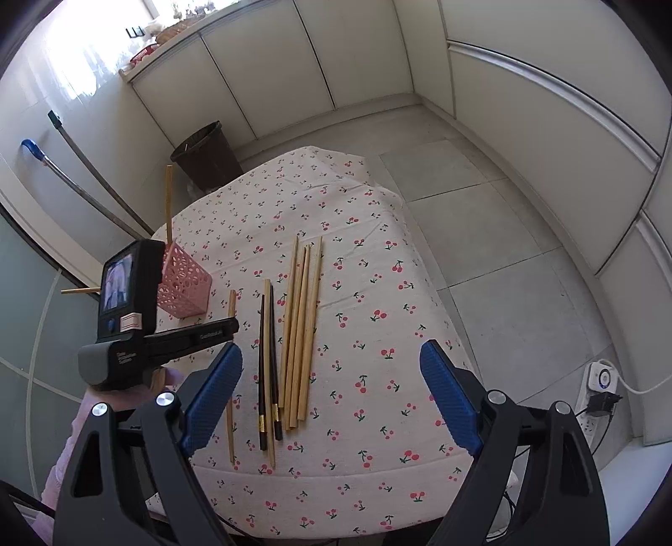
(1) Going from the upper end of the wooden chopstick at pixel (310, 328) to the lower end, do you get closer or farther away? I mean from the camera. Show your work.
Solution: Ends: lower (300, 420); upper (321, 236)
Axis, upper to lower (right, down, forward): [-0.06, 0.84, -0.54]
Result: closer
